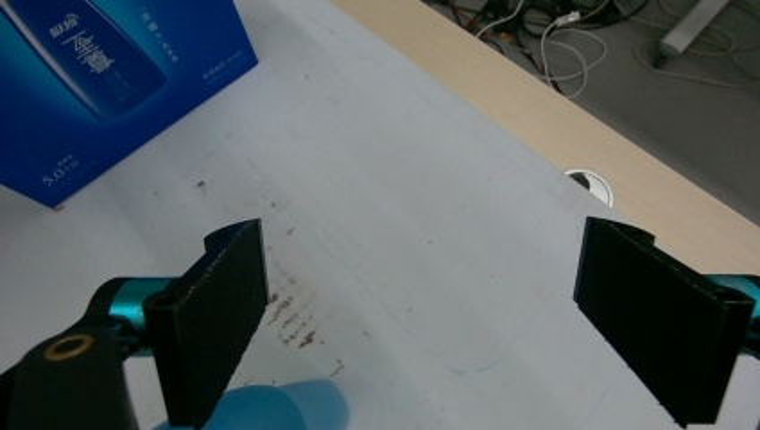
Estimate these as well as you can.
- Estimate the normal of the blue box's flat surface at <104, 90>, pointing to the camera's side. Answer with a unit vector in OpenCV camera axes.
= (0.69, 0.67, -0.28)
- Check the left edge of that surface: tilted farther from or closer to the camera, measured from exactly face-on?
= Closer.
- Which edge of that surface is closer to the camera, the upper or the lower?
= Upper.
